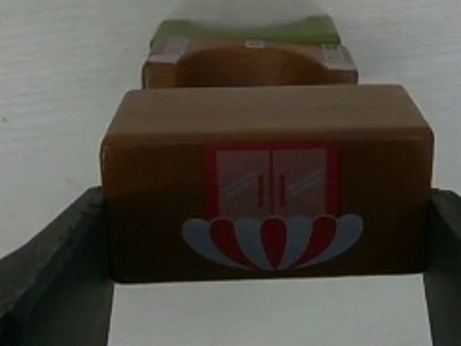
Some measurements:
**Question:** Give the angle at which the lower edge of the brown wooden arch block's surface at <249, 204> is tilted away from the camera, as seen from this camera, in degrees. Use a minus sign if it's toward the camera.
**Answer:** 26

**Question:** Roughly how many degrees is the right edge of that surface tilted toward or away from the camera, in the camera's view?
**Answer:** 1 deg toward

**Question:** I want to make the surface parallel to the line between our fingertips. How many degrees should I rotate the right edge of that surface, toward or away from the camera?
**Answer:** Turn it 2 deg toward the camera

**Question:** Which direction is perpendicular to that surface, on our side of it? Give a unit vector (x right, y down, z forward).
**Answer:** x=-0.04, y=0.40, z=-0.92

